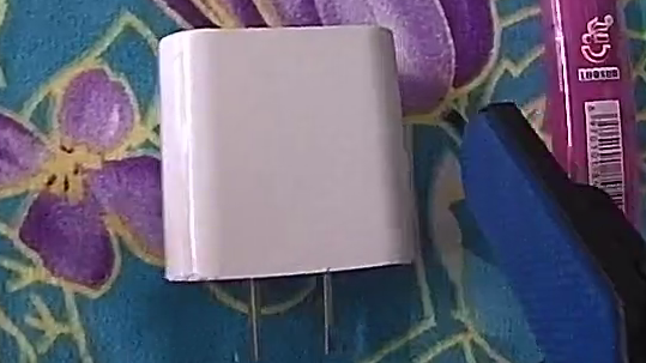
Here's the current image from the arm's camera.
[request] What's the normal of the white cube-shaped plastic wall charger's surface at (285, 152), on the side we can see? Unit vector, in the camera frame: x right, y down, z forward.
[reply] (0.20, -0.07, -0.98)
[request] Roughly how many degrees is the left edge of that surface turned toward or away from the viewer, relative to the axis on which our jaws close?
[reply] toward the viewer by 2°
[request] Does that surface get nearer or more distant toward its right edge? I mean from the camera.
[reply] more distant
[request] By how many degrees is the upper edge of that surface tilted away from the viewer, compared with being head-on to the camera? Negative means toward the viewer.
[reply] 6
